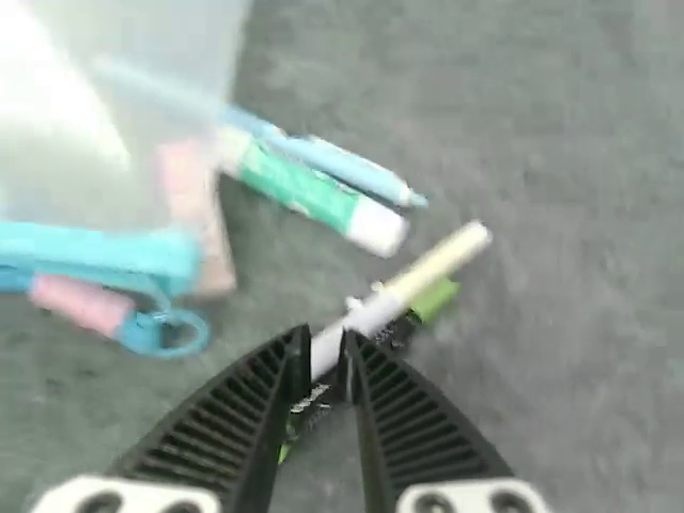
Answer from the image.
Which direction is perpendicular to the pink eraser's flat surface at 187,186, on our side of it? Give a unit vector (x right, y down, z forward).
[0.30, -0.28, -0.91]
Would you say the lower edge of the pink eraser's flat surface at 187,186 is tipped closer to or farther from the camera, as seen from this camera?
Closer to the camera
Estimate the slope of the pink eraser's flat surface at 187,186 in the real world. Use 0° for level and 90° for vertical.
1°
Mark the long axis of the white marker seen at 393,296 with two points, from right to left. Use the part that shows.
487,228 and 300,363
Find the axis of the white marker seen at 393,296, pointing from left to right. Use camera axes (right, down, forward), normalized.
[0.77, -0.49, 0.41]
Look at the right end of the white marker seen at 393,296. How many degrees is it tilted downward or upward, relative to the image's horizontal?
36° upward
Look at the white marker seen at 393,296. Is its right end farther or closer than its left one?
Farther
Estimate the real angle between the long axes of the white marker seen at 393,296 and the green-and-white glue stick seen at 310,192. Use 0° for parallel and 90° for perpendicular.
60°
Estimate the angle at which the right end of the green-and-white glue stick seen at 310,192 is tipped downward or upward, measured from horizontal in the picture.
29° downward
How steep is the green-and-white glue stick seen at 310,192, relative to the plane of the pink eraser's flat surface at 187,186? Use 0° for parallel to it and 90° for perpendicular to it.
0°
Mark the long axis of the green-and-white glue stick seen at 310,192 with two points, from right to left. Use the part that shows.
401,242 and 213,139
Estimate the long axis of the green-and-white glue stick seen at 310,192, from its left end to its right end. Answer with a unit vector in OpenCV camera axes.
[0.87, 0.47, 0.14]
